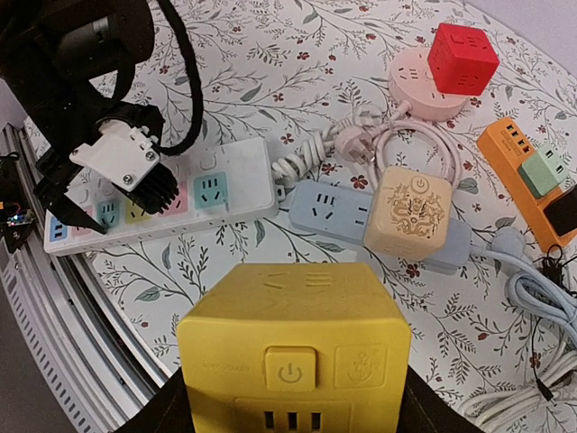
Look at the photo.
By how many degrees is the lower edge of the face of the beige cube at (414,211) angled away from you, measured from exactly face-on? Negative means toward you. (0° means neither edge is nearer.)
-19
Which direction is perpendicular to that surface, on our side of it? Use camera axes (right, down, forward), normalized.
(-0.13, -0.29, -0.95)
